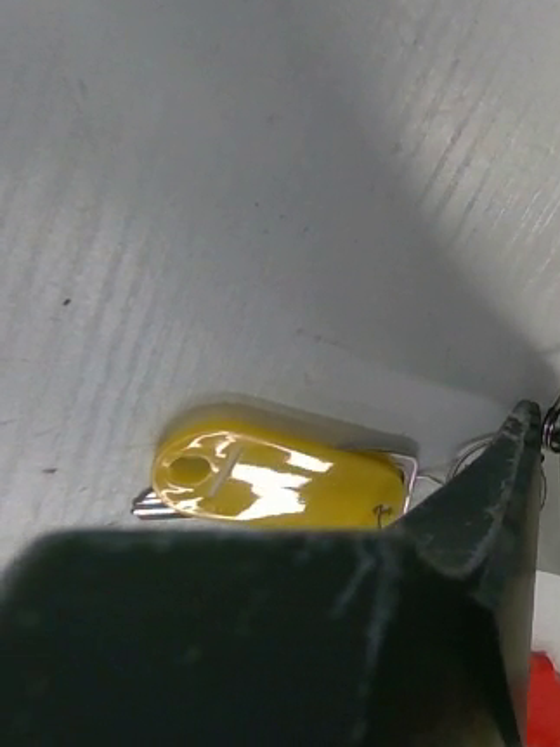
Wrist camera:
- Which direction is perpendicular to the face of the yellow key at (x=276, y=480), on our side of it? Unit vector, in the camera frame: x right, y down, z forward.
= x=0.05, y=0.41, z=-0.91
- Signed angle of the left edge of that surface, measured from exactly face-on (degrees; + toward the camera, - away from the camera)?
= 4
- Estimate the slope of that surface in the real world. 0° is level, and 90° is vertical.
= 7°
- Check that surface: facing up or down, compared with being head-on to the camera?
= down
